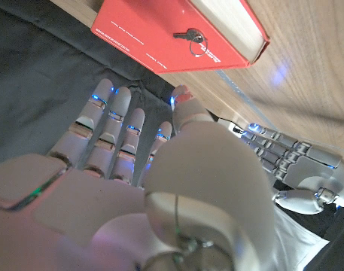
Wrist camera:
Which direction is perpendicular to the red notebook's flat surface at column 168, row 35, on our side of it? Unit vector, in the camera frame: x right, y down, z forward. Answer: x=-0.40, y=0.91, z=0.02
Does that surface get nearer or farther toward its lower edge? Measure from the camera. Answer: farther
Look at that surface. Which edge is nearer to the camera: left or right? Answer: right
